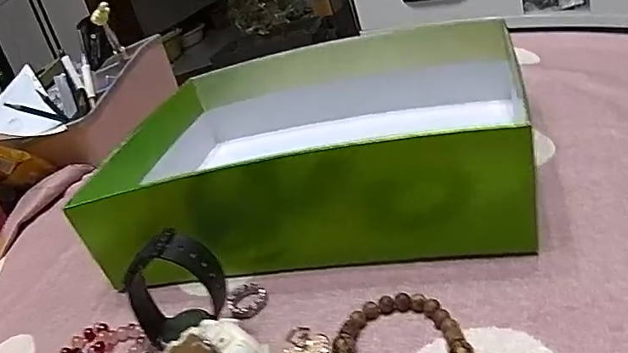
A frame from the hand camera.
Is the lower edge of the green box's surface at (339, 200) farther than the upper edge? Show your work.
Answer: Normal (right, down, forward): [-0.23, 0.53, -0.82]
Result: yes
